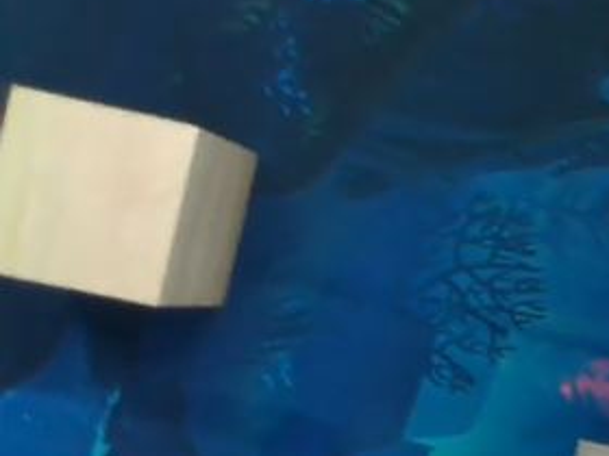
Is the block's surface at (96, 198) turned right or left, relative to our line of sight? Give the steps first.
Normal (right, down, forward): x=-0.25, y=-0.06, z=-0.97
Result: Left.
